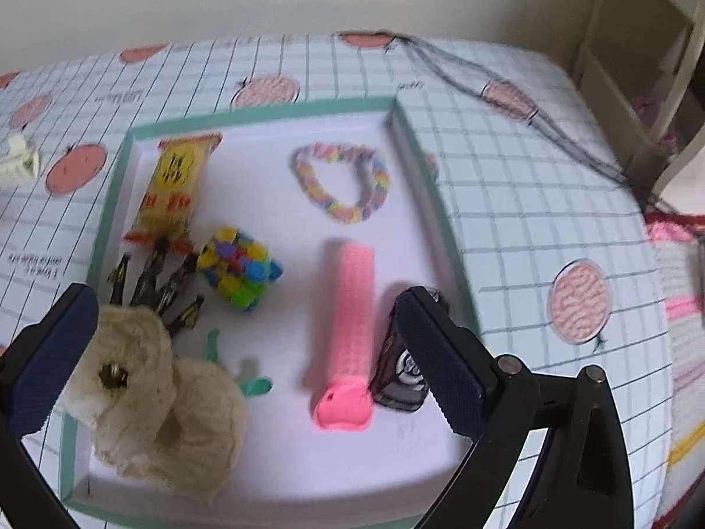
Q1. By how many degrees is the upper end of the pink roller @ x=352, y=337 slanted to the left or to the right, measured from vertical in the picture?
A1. To the right by 5 degrees.

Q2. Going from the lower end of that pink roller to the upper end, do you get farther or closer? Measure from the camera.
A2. Farther.

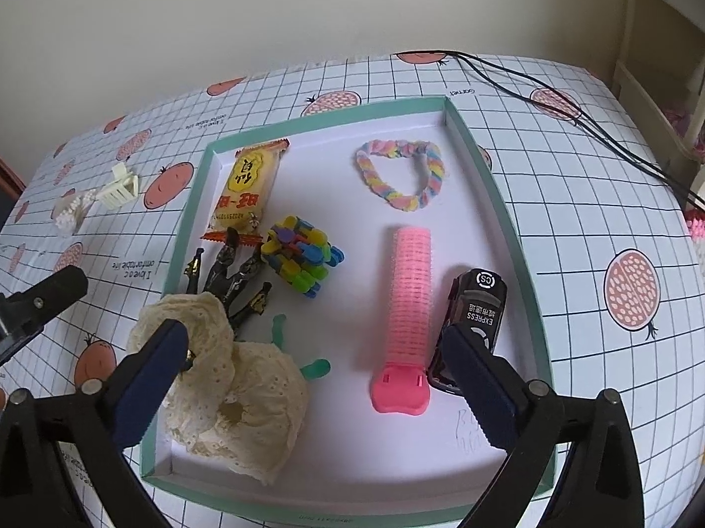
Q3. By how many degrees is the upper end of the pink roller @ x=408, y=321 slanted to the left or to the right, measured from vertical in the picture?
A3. To the right by 4 degrees.

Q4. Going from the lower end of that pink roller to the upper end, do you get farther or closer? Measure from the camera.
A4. Farther.

